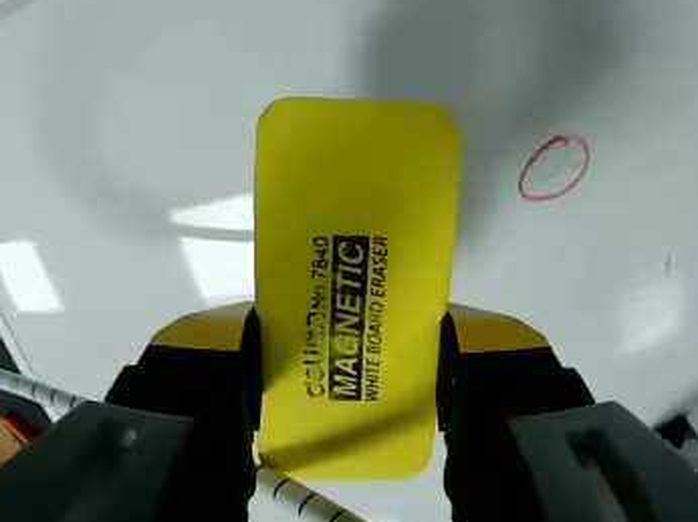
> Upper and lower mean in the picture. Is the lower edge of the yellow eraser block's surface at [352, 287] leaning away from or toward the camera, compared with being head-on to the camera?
away from the camera
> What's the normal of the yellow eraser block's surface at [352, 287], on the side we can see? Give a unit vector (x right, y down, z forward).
(-0.01, 0.25, -0.97)
